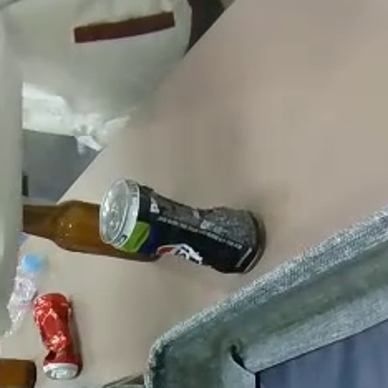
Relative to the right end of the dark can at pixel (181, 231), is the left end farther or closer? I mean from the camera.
closer
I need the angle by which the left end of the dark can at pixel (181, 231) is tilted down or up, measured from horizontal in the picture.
12° up
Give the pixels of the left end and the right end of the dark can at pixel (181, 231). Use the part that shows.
(99, 215) and (263, 250)
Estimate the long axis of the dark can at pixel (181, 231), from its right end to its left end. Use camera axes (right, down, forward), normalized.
(-0.87, -0.20, -0.46)
